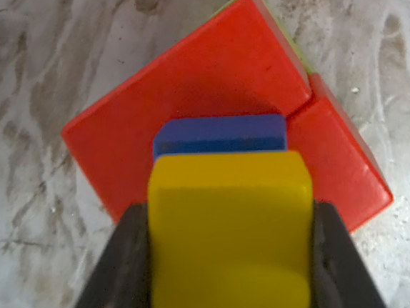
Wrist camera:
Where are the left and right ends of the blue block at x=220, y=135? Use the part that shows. x=153, y=138 and x=286, y=131
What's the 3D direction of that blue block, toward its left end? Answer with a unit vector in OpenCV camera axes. x=-0.99, y=0.03, z=0.12
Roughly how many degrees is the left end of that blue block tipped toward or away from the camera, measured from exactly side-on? away from the camera by 5°
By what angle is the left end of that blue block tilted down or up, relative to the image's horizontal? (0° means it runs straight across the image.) down by 3°
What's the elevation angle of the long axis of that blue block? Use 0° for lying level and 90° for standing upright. 3°
